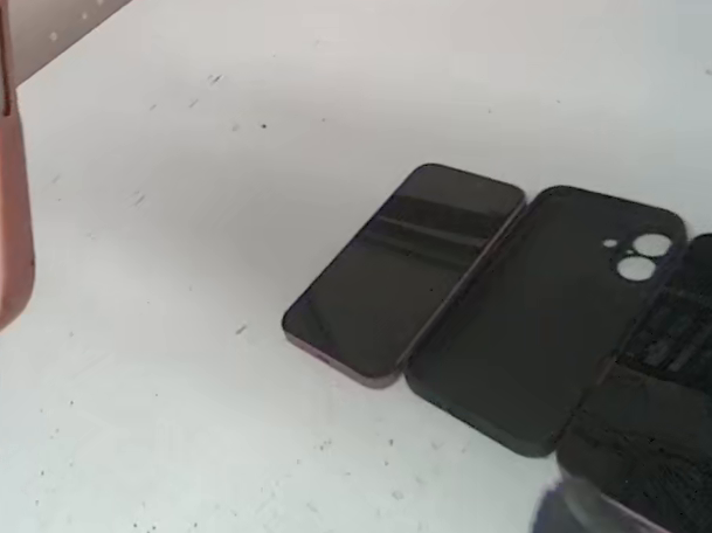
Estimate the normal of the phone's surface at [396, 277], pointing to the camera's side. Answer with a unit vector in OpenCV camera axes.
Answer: [-0.21, -0.70, -0.68]
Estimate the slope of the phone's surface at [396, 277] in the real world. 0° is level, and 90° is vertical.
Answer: 1 degree
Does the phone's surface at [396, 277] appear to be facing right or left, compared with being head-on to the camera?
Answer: left
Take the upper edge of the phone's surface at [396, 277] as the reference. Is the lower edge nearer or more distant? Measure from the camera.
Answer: nearer
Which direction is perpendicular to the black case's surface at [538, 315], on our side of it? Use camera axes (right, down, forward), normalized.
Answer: [-0.19, -0.71, -0.68]
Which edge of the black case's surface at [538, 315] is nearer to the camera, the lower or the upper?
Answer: the lower edge
